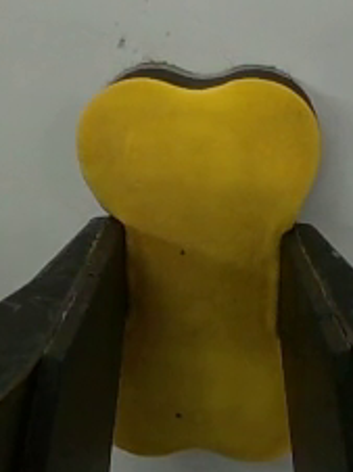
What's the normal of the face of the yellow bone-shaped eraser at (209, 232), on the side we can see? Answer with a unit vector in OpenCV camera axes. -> x=-0.08, y=0.30, z=-0.95
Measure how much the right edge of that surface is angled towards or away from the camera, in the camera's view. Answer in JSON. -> {"direction": "towards", "degrees": 2}
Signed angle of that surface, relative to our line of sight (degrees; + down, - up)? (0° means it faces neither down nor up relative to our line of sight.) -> 17
